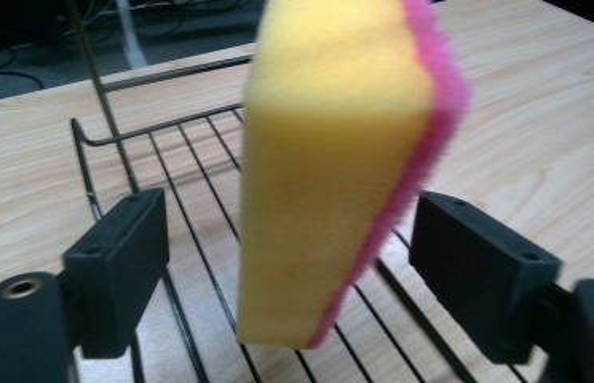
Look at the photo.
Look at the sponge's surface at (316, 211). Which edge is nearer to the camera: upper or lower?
upper

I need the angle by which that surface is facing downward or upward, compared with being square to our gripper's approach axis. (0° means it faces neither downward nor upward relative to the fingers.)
32° down

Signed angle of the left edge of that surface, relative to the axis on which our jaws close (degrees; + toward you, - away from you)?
-10

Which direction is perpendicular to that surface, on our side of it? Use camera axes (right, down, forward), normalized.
x=-0.09, y=0.75, z=-0.65

